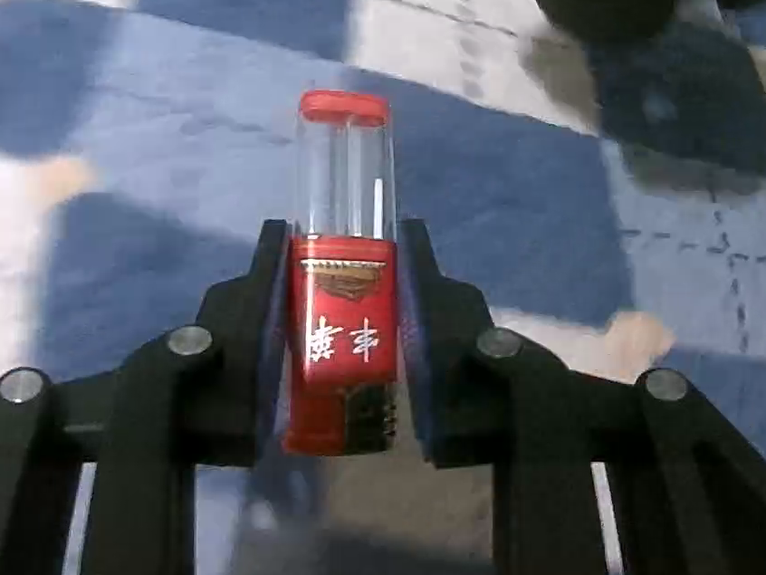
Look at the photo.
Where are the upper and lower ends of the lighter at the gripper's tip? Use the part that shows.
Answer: (345, 90) and (344, 455)
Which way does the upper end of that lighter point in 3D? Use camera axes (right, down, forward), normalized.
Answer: [-0.02, -0.99, 0.17]
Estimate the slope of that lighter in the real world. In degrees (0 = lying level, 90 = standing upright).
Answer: 6 deg
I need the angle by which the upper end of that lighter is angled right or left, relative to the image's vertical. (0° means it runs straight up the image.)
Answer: 0 deg
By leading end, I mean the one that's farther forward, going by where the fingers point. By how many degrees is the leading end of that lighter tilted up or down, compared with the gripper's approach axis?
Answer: up by 45 deg
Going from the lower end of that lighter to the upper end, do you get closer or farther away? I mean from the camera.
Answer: farther away
